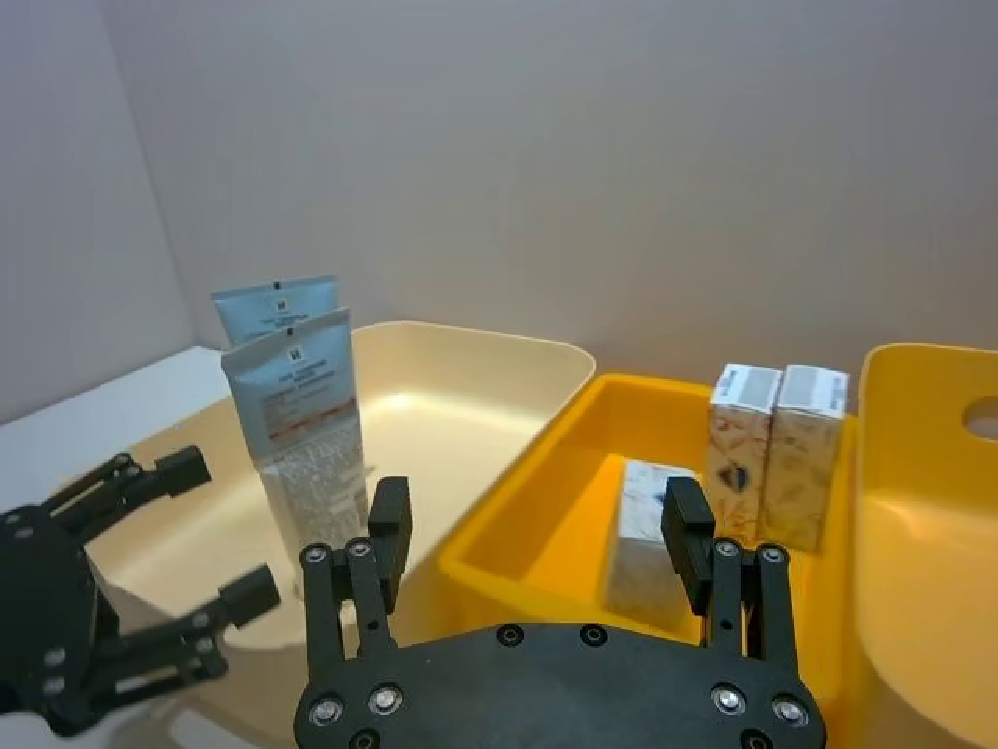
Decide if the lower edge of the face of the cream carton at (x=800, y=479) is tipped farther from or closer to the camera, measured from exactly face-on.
Farther.

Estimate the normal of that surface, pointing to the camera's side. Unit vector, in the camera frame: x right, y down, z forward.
x=-0.48, y=0.43, z=-0.77

